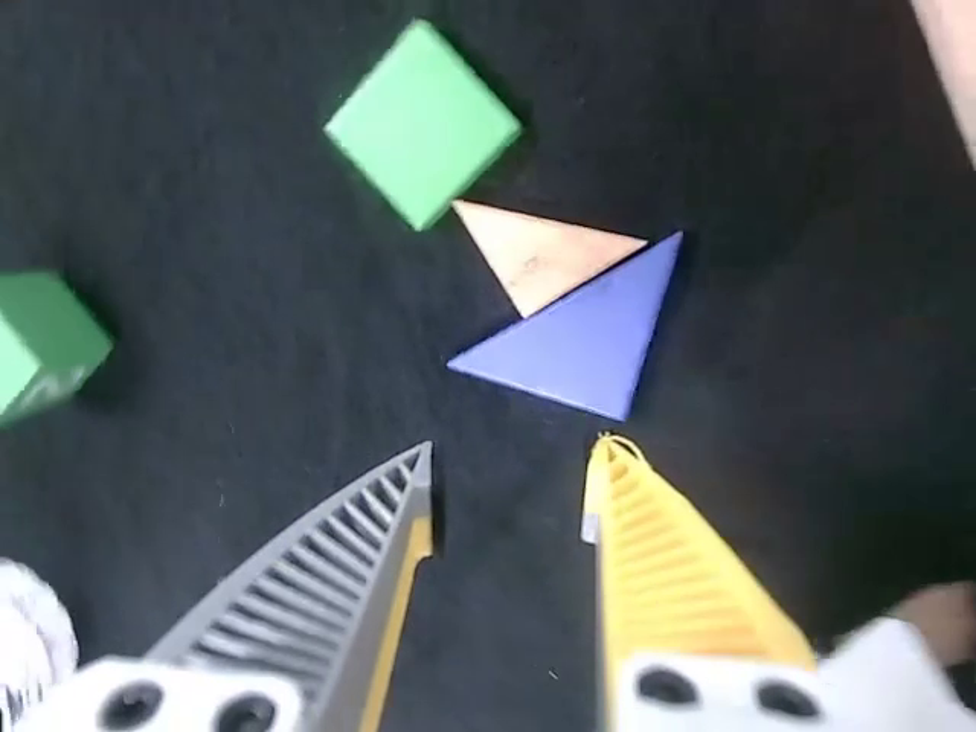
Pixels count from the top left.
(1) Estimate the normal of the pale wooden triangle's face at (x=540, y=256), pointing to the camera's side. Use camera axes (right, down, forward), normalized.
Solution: x=-0.21, y=0.24, z=-0.95
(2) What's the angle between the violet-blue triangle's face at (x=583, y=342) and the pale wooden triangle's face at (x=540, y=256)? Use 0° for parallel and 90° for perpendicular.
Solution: 1 degree.
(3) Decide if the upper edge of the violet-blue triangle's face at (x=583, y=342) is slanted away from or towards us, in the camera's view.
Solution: Towards.
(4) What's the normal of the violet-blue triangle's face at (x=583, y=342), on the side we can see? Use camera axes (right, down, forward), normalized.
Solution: x=-0.23, y=0.24, z=-0.94
